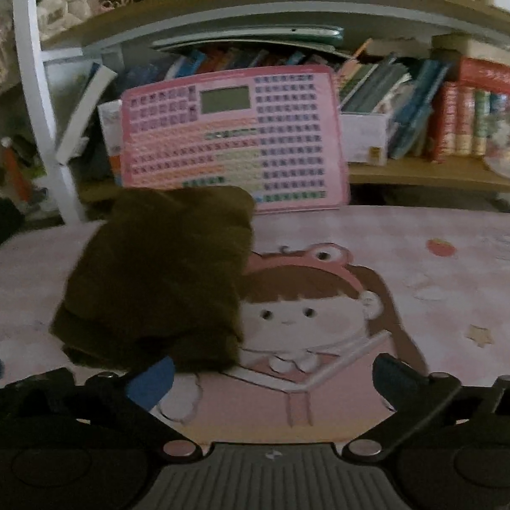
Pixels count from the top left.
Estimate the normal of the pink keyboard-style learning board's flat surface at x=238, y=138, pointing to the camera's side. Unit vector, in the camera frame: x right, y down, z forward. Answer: x=-0.04, y=0.13, z=-0.99
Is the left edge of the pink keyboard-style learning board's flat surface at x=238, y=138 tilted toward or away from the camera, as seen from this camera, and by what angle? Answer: 5° away
